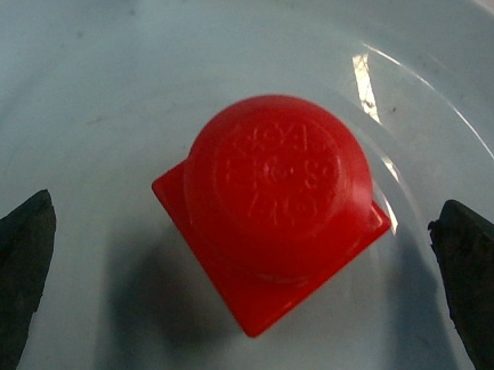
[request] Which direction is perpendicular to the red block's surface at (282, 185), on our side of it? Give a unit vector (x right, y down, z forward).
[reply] [0.07, -0.22, -0.97]
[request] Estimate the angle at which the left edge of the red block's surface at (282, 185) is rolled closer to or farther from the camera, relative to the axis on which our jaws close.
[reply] farther by 1 deg
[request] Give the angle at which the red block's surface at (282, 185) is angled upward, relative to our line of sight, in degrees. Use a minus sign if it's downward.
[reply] 13
